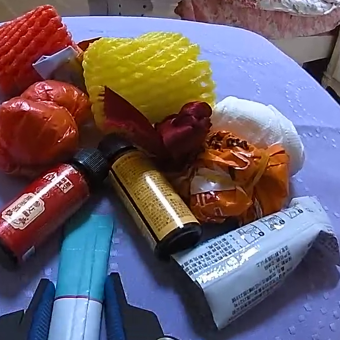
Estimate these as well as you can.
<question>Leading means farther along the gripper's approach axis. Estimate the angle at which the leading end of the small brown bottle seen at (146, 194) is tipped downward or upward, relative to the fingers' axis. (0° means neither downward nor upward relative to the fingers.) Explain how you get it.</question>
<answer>Ends: upper (106, 136); lower (185, 252)
Axis, lower to upper (right, down, forward): (-0.52, -0.66, 0.54)
Fingers: (-0.30, -0.14, 0.94)
Result: up by 36 degrees</answer>
